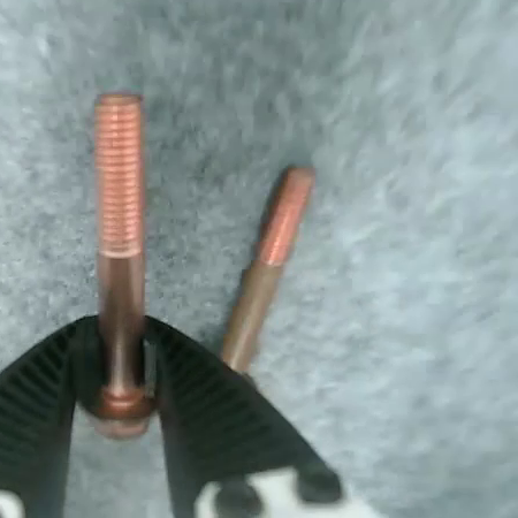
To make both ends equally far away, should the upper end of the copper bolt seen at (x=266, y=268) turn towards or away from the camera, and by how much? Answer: turn it 14 degrees away from the camera
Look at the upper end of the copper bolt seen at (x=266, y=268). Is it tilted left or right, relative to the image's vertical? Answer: right
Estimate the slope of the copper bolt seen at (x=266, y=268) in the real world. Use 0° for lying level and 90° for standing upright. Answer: 3 degrees
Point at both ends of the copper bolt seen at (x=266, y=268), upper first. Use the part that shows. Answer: (x=304, y=167) and (x=229, y=367)
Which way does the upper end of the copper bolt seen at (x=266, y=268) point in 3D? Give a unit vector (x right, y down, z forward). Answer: x=0.33, y=-0.92, z=-0.23
